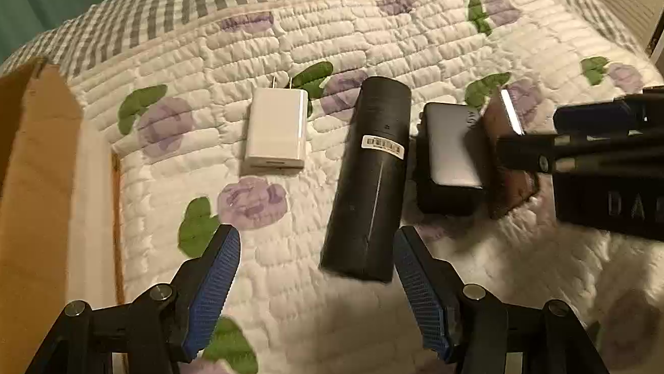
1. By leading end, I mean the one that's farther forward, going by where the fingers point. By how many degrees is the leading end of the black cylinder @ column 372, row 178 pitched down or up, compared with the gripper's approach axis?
Up by 44°.
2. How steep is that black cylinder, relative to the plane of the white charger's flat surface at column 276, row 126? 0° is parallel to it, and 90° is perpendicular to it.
10°.
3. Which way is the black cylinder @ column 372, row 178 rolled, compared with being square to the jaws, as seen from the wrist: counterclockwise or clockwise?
Clockwise.
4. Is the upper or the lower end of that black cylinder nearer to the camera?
The lower end.
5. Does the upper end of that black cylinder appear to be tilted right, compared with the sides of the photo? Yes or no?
Yes.
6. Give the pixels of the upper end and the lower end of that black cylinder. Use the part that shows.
column 387, row 77 and column 352, row 279
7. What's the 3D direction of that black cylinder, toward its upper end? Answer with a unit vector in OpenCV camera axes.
x=0.21, y=-0.89, z=0.41
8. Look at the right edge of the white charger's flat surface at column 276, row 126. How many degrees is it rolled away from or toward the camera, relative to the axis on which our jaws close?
Away from the camera by 3°.
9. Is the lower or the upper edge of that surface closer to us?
The lower edge.
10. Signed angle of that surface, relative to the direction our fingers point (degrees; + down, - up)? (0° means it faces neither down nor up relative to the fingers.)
-35
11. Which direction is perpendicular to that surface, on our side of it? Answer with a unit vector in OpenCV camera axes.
x=0.12, y=-0.23, z=-0.97
